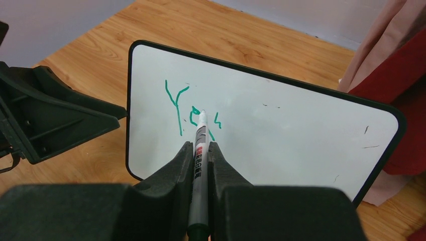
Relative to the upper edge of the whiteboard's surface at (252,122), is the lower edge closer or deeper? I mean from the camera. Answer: deeper
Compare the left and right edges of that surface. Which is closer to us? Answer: the right edge
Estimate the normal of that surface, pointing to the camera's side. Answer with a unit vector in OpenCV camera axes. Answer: x=-0.37, y=0.30, z=-0.88
